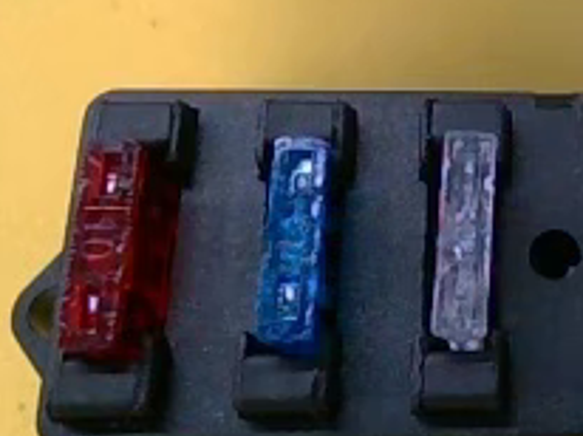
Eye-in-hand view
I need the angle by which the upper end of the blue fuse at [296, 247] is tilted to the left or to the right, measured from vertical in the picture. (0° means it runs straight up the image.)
Right by 5 degrees.
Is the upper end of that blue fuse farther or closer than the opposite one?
Farther.
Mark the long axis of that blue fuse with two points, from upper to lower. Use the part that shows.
[306, 139] and [285, 357]
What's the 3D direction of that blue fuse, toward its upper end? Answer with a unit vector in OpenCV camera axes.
[0.08, -0.92, 0.38]
